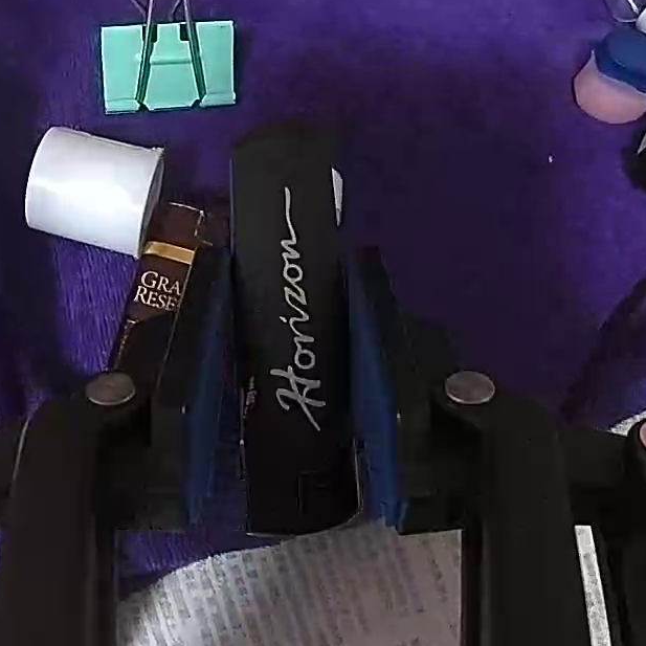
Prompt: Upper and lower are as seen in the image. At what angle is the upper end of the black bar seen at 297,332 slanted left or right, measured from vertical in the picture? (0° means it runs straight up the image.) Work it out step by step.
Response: Ends: upper 284,126; lower 310,535
Result: Left by 4 degrees

